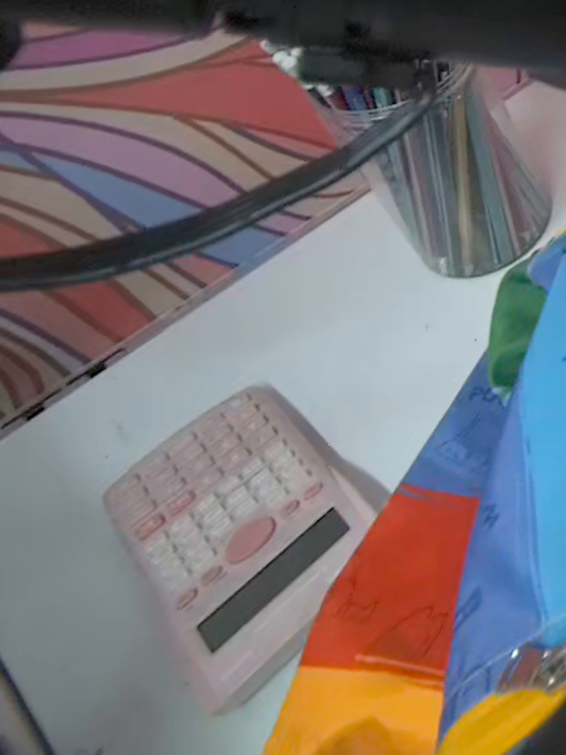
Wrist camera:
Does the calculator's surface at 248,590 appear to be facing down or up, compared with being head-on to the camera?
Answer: Up
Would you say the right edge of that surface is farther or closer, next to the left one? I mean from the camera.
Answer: Closer
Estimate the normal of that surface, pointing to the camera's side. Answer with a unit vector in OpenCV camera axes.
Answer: [-0.52, -0.50, -0.69]
